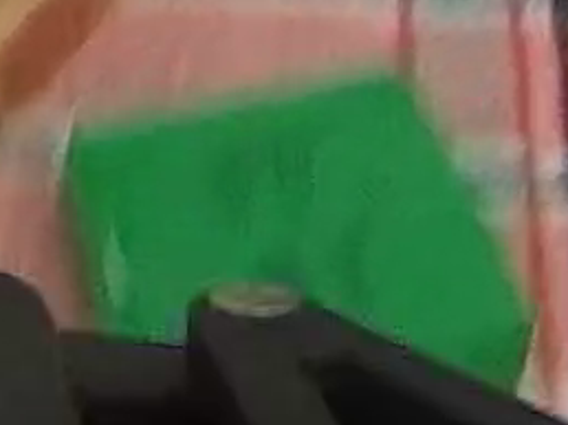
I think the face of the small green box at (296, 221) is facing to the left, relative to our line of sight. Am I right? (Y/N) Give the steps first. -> Normal (right, down, forward): x=0.11, y=-0.67, z=-0.74
Result: N
